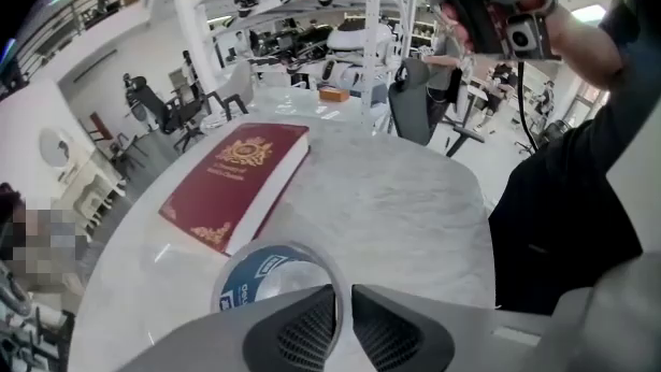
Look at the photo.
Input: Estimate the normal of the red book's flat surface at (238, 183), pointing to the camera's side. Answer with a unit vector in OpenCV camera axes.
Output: [-0.04, -0.64, -0.77]
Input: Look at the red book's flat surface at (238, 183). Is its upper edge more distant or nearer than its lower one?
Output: more distant
